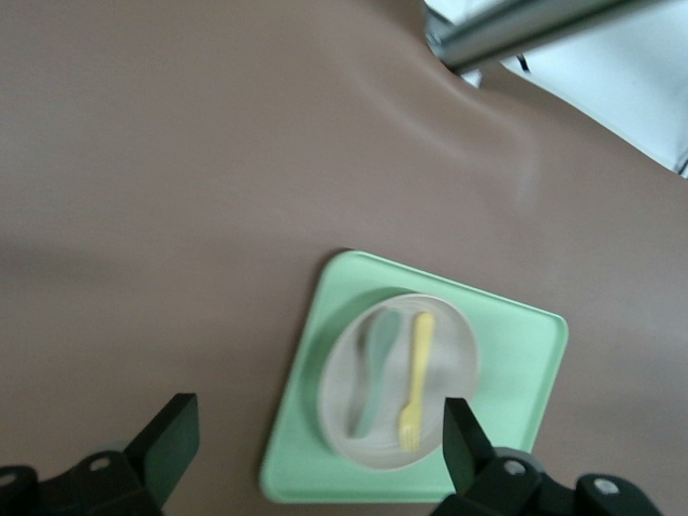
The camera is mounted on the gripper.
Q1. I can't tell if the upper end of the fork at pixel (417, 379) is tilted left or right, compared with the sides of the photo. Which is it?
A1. right

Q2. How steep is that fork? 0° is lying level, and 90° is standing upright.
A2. 1 deg

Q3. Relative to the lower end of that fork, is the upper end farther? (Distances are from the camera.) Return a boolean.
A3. false

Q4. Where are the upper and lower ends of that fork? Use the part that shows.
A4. (427, 312) and (406, 451)

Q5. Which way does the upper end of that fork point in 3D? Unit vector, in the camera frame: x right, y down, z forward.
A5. (0.12, -0.99, -0.10)

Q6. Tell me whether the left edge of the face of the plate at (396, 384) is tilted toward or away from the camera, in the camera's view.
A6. toward

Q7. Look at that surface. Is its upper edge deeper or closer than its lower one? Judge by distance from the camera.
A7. closer

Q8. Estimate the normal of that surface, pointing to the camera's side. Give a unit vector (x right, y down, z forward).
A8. (0.39, 0.13, -0.91)

